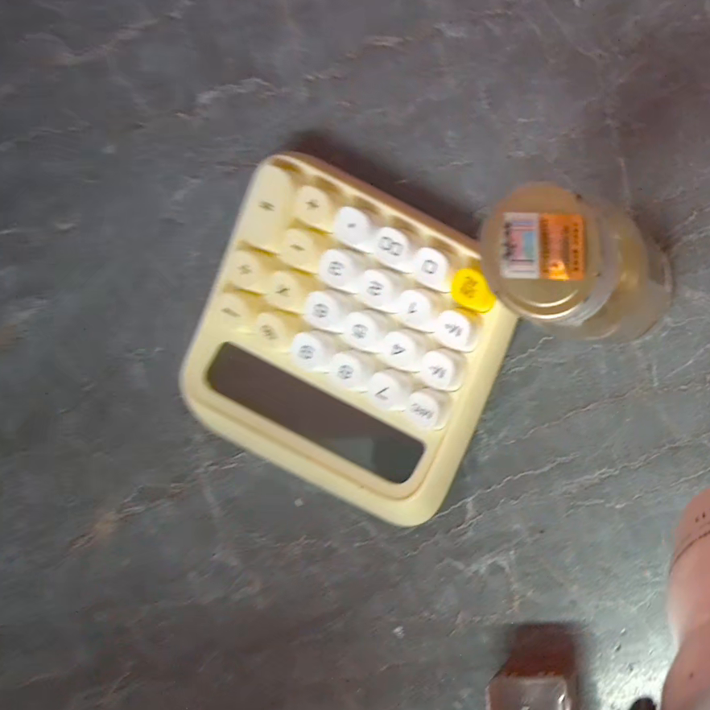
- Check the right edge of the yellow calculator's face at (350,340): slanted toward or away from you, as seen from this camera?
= toward
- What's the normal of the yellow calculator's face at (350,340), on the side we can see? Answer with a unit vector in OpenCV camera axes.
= x=-0.61, y=0.04, z=-0.79
